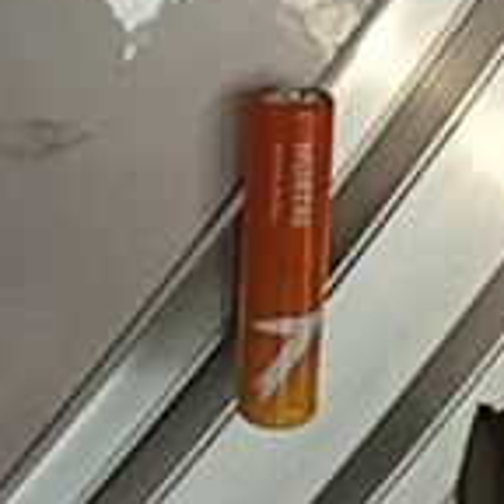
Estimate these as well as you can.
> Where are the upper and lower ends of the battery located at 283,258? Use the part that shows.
296,88 and 269,428
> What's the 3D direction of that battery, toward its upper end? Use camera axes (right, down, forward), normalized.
[0.06, -0.93, -0.36]
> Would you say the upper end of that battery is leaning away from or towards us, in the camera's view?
towards
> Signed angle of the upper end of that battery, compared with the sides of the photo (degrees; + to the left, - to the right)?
-5
